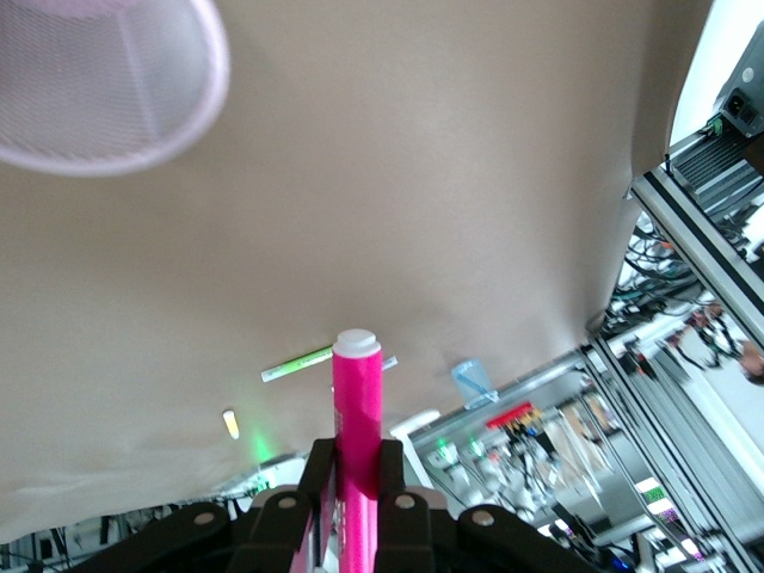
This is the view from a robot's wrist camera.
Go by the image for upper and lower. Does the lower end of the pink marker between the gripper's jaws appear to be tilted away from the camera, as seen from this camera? yes
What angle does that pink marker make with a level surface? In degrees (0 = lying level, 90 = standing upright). 42 degrees
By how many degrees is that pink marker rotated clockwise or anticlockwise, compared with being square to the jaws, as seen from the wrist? clockwise by 2 degrees
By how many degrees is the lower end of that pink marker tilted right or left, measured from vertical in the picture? 0 degrees
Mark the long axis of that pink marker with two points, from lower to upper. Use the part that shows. (357, 572) and (358, 330)
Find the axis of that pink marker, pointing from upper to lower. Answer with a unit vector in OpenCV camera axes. [-0.02, 0.96, 0.27]
